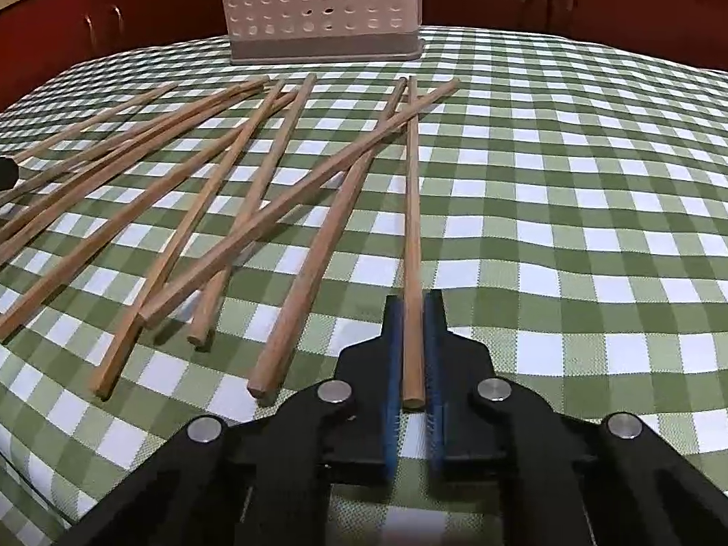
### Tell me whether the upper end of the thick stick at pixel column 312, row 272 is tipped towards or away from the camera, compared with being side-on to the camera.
away from the camera

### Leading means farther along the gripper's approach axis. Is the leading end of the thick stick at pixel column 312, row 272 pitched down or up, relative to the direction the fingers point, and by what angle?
21° up

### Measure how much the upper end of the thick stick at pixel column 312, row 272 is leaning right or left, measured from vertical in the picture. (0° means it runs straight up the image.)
24° right

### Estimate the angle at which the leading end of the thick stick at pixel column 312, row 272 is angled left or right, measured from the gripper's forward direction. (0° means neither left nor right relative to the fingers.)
9° right

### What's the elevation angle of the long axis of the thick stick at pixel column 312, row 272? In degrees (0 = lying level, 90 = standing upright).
1°

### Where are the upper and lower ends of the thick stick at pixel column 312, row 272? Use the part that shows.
column 371, row 146 and column 258, row 398

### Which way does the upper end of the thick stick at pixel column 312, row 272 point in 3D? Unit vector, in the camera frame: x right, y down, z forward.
x=0.23, y=-0.70, z=0.67

